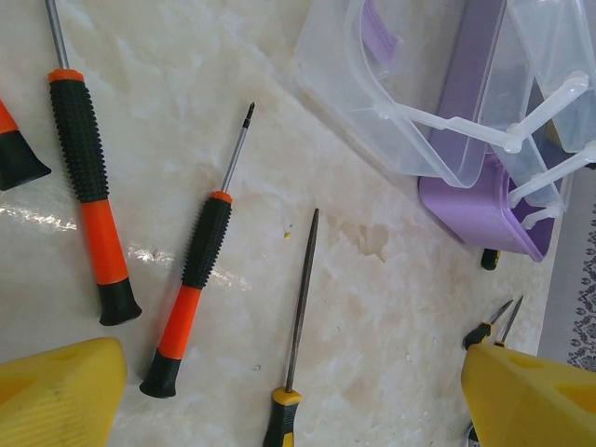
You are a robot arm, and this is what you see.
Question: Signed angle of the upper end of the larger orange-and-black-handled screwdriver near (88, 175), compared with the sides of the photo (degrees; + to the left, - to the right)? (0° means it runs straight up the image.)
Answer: 13

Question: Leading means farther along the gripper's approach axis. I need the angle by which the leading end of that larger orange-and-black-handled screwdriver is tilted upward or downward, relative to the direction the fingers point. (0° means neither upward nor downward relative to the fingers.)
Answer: Upward by 75 degrees.

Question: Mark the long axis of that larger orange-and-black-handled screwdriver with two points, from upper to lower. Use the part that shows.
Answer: (49, 0) and (122, 322)

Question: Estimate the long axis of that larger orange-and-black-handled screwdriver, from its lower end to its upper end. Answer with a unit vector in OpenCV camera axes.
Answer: x=-0.12, y=-0.98, z=-0.18

